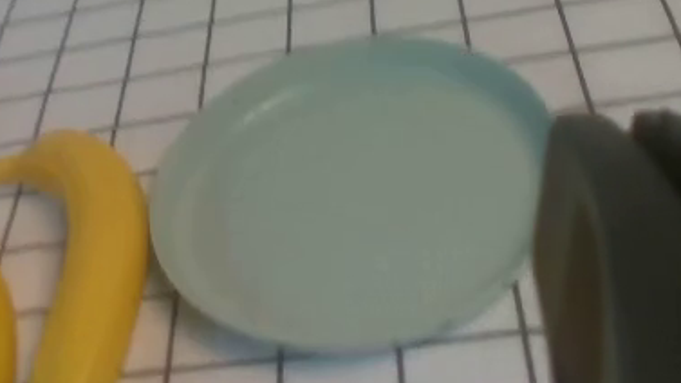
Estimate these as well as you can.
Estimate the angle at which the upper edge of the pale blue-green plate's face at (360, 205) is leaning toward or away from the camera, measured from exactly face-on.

43° away

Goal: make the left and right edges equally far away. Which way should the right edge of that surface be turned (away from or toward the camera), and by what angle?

turn it 15° away from the camera

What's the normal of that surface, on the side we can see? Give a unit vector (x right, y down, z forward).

x=-0.20, y=-0.68, z=-0.71

